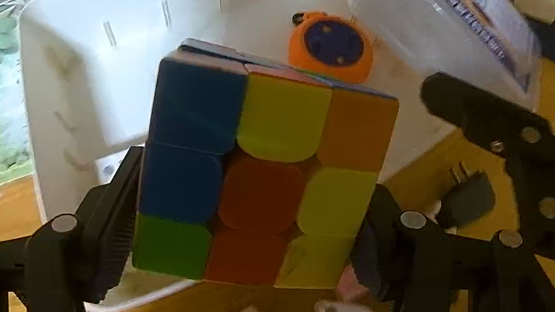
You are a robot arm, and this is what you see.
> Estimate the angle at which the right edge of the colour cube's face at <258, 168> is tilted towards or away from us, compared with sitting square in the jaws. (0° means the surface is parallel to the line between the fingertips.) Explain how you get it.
Normal (right, down, forward): [0.14, 0.38, -0.91]
Line between the fingertips: [0.99, -0.01, 0.13]
Result: away from us by 1 deg
